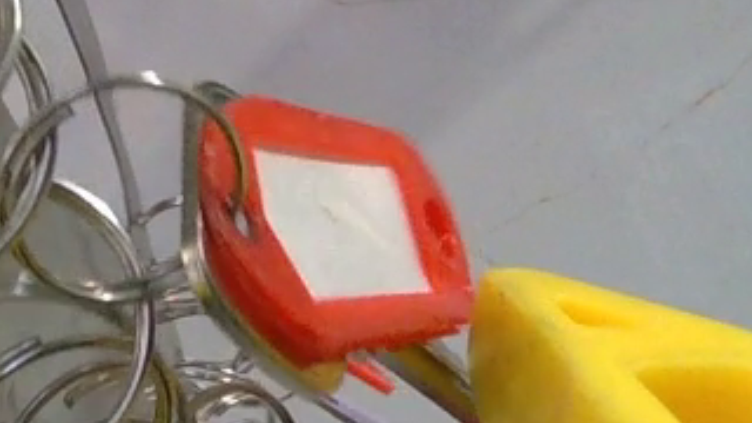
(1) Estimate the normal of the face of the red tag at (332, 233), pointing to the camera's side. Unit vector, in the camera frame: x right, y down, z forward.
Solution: x=0.69, y=-0.44, z=-0.57
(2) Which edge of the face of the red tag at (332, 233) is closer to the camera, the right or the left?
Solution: left
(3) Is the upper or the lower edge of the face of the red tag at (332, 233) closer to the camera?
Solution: lower
